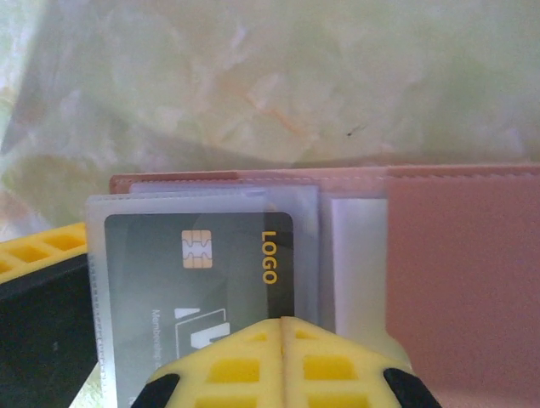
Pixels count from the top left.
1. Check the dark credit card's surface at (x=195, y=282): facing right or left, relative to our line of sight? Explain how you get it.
Normal (right, down, forward): (-0.13, 0.07, -0.99)
Result: left
